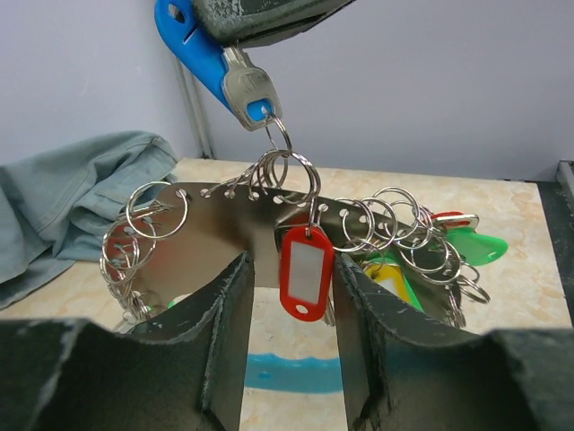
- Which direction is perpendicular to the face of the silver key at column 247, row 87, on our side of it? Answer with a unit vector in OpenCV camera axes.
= (0.68, 0.01, -0.73)
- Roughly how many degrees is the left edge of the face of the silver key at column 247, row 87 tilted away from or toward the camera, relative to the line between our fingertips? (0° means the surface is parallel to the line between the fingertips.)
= 45° toward the camera
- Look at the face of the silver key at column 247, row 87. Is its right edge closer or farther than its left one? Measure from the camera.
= farther
